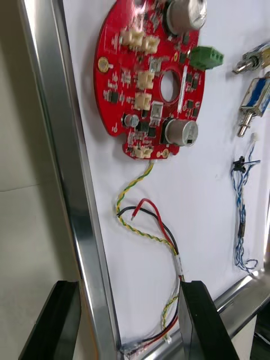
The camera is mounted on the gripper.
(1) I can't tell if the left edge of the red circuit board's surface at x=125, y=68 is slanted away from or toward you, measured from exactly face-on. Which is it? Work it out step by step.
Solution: Normal (right, down, forward): [0.59, 0.25, -0.77]
Result: Toward.
